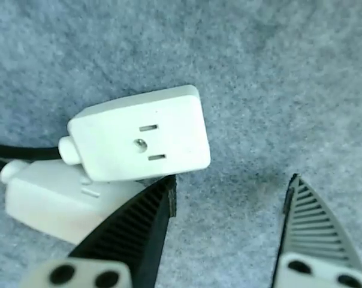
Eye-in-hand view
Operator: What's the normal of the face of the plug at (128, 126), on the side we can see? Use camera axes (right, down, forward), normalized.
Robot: x=-0.06, y=0.41, z=-0.91
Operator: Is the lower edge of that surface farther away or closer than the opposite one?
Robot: farther away
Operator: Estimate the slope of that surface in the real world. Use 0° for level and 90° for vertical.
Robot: 2 degrees
